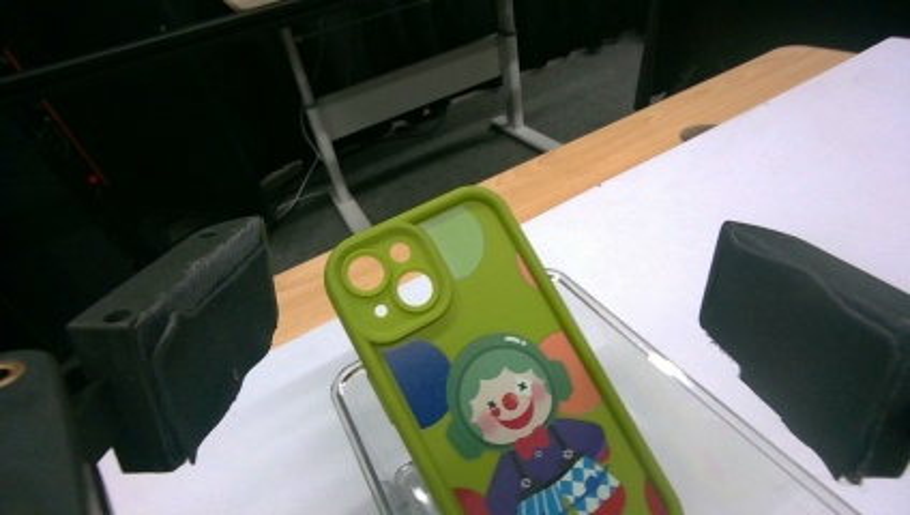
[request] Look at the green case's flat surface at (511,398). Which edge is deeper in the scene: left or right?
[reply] Right.
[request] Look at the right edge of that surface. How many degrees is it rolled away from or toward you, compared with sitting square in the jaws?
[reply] Away by 9 deg.
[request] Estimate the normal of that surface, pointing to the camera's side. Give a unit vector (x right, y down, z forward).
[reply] (0.15, -0.25, -0.96)
